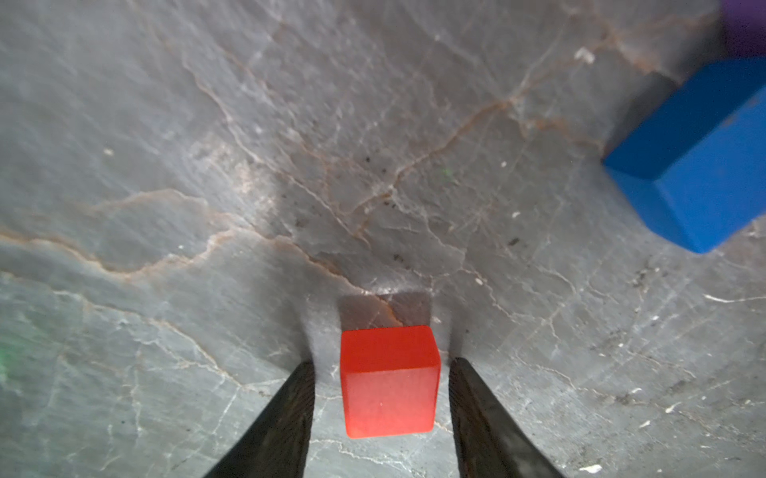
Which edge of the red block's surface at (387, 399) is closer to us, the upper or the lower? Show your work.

Normal (right, down, forward): [0.06, 0.43, -0.90]
Result: upper

